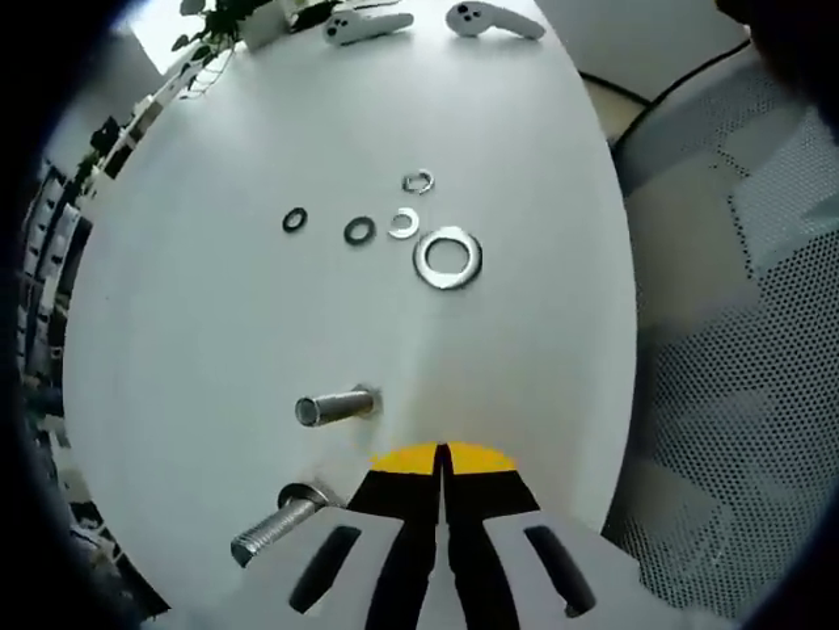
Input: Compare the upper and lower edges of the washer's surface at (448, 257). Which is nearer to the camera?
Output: The lower edge.
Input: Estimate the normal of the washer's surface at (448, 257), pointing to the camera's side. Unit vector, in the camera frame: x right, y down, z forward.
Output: [-0.11, -0.24, -0.97]
